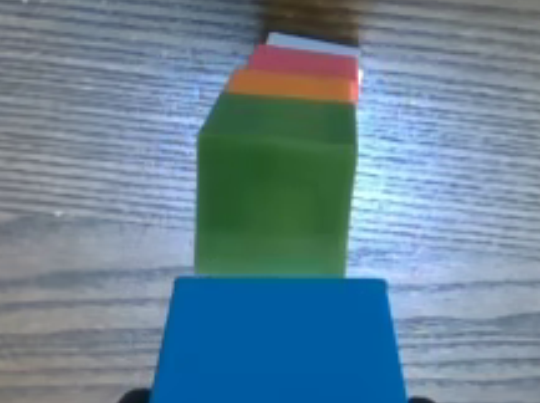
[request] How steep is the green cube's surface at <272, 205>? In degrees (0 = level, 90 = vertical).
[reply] 3°
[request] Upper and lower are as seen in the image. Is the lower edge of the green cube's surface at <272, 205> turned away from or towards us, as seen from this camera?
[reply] away
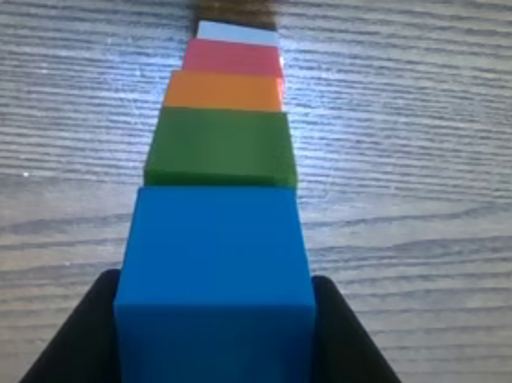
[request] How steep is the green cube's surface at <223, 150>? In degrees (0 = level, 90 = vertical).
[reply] 88°
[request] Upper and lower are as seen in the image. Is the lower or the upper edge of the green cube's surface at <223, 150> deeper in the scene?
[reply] upper
